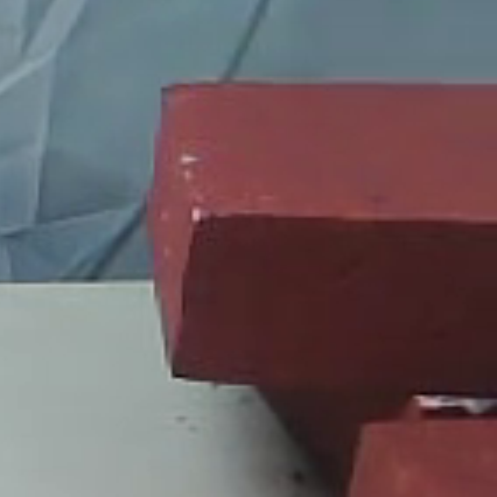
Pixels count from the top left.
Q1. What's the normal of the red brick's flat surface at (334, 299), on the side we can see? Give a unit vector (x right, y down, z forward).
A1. x=0.17, y=0.37, z=-0.91

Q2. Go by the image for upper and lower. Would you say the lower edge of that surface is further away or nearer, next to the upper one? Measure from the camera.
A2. Further away

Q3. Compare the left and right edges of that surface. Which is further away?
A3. Right

